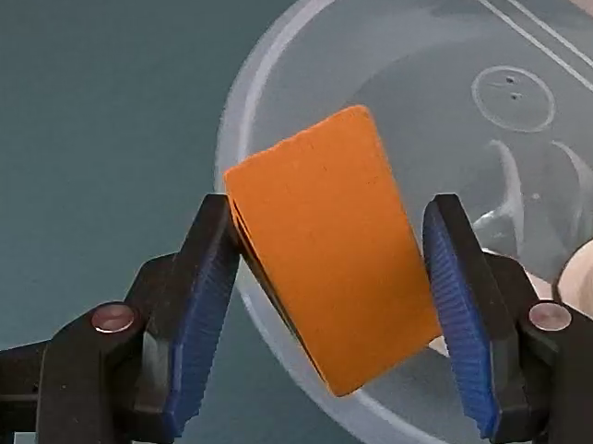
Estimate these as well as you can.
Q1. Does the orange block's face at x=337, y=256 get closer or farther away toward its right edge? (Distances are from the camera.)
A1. farther away

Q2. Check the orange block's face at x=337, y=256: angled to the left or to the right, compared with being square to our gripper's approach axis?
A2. to the right

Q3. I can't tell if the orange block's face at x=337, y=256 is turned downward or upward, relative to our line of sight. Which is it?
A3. downward

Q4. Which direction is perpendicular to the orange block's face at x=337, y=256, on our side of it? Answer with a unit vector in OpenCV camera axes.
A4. x=0.30, y=0.33, z=-0.90

